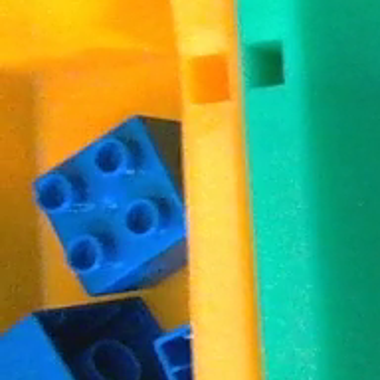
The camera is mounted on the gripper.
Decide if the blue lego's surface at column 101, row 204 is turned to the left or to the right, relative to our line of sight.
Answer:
left
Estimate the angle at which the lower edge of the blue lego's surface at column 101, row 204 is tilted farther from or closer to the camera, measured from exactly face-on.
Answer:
closer by 1°
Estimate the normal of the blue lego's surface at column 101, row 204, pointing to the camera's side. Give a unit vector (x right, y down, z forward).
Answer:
[-0.56, -0.03, -0.83]
